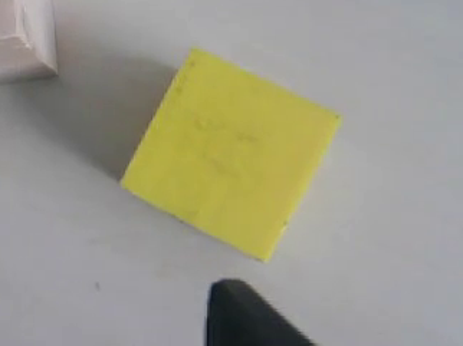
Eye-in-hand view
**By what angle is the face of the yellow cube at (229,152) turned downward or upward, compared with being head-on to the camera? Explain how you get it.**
Normal (right, down, forward): [0.04, -0.05, -1.00]
Result: 4° upward

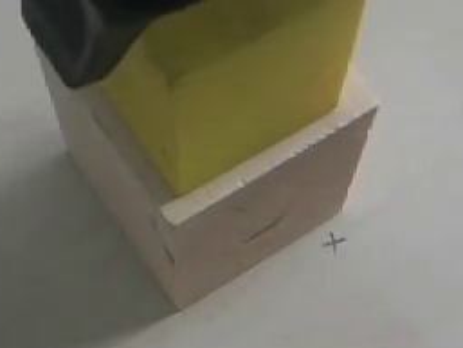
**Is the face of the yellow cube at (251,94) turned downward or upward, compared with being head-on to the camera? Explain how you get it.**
Normal (right, down, forward): [0.56, 0.73, -0.39]
Result: Downward

